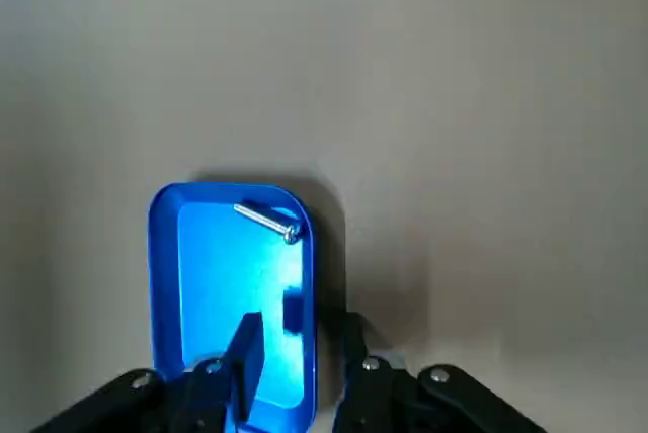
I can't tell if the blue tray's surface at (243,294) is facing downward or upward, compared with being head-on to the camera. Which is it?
down
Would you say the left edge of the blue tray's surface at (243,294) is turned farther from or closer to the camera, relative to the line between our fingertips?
farther
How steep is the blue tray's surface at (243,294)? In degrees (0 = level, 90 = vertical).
1 degree
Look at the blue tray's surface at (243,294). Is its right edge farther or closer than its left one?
closer
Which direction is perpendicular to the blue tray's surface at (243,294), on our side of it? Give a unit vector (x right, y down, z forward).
(-0.43, 0.12, -0.89)
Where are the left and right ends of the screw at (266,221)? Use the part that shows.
(234,205) and (299,237)
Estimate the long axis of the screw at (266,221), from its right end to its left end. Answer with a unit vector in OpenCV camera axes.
(-0.85, -0.38, 0.36)
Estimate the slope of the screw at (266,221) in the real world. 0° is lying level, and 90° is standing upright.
0 degrees
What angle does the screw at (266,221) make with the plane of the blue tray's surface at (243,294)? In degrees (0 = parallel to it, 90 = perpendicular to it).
0 degrees
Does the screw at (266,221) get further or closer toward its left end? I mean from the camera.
further
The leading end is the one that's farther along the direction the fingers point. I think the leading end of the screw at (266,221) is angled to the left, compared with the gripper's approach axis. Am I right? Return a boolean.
true
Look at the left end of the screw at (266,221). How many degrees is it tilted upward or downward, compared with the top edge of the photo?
up by 26 degrees
